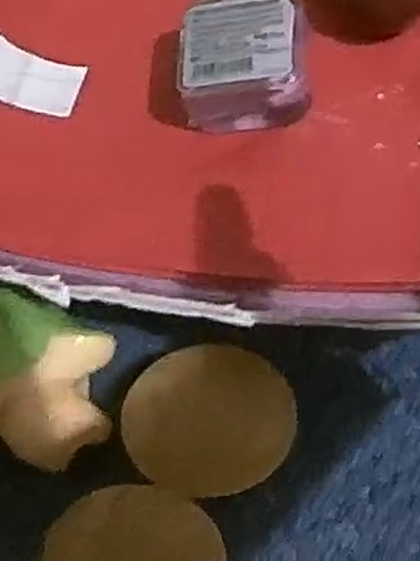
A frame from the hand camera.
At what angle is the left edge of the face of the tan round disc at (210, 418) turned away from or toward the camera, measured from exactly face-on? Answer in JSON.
{"direction": "away", "degrees": 5}
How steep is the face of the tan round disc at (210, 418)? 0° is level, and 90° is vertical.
3°
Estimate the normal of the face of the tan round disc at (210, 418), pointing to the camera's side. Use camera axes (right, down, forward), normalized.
[-0.08, -0.30, -0.95]
